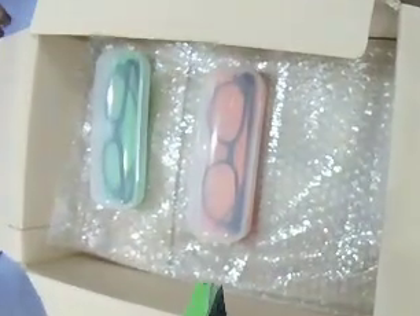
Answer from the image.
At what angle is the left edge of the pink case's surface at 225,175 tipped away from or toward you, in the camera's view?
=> Away from me by 27 degrees.
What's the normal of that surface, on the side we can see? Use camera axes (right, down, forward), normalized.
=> (-0.49, -0.02, -0.87)
